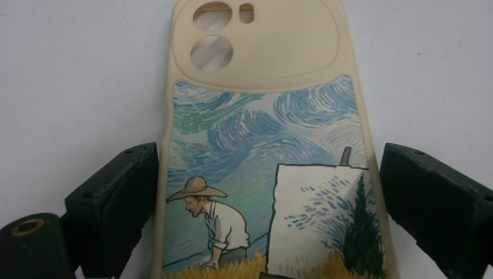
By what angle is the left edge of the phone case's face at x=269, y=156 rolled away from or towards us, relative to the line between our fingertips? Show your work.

Normal (right, down, forward): [-0.01, -0.37, -0.93]
Line between the fingertips: [1.00, 0.00, 0.00]
Result: 1 degree away

